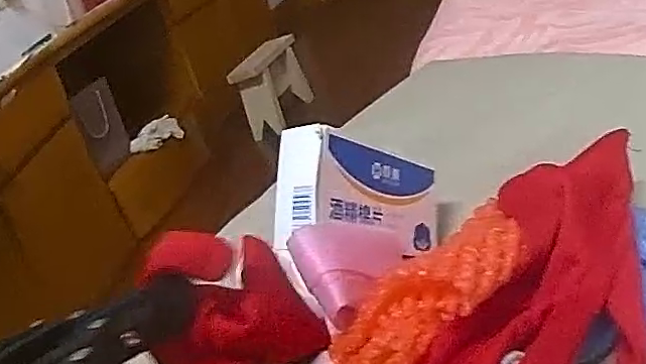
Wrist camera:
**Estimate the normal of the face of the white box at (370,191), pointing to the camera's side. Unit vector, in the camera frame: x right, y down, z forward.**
(0.71, -0.13, -0.69)

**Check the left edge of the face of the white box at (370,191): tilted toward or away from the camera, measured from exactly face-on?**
toward the camera

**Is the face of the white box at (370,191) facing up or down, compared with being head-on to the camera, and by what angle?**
11° up

